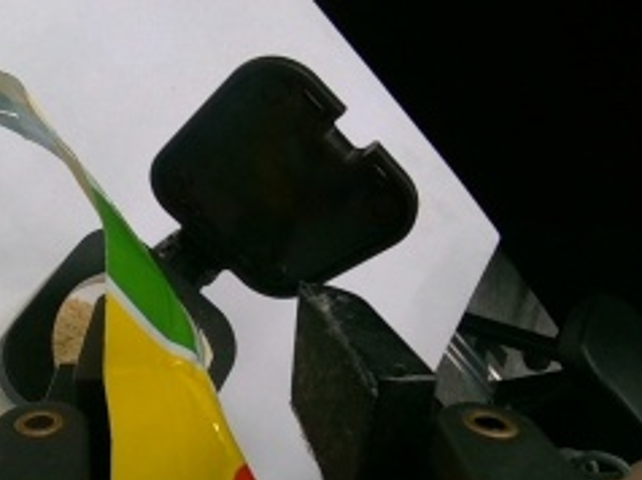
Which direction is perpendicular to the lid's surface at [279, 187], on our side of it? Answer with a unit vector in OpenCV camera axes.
[-0.21, 0.55, -0.81]
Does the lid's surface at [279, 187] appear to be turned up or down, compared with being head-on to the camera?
down
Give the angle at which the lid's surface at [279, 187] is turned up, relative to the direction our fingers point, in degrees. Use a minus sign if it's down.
-28
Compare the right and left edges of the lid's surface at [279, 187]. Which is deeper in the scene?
the left edge
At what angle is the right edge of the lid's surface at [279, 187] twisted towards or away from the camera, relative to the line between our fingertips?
towards the camera by 23°
